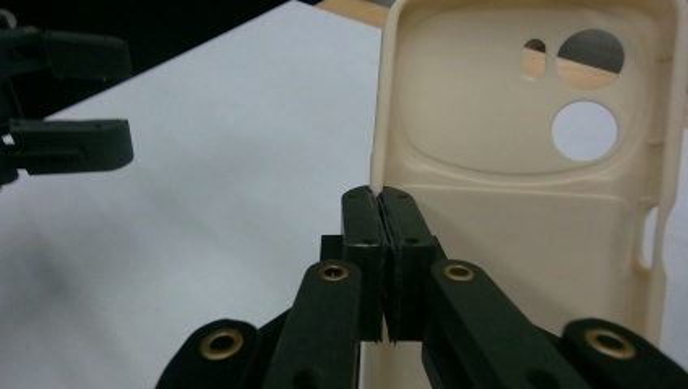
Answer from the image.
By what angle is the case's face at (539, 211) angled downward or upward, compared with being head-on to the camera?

Up by 3 deg

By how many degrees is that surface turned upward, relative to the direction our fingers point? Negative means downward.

23

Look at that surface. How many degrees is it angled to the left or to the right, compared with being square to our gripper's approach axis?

Left by 6 deg

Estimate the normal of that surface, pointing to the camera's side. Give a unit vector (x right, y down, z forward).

[-0.09, -0.09, -0.99]

